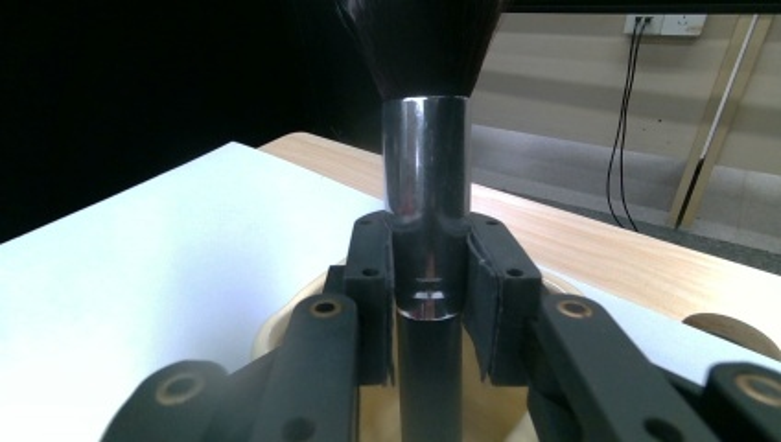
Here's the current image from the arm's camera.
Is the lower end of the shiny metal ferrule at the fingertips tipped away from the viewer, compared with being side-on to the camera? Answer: Yes
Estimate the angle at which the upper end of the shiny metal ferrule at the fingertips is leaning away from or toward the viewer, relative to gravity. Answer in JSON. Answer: {"direction": "away", "degrees": 21}
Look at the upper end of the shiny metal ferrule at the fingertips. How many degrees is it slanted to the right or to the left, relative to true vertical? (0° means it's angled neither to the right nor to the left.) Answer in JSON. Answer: {"direction": "left", "degrees": 1}
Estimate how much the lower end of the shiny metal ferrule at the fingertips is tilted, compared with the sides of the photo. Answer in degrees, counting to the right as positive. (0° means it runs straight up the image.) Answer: 2
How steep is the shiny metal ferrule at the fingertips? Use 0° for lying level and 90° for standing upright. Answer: 69°
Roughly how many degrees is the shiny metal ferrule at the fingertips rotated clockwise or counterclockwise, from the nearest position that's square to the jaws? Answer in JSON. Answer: {"direction": "CCW", "degrees": 4}
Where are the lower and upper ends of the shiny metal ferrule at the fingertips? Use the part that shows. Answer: (430, 319) and (422, 97)
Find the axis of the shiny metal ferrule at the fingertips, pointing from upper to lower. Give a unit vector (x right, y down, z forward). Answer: x=0.06, y=0.97, z=0.22
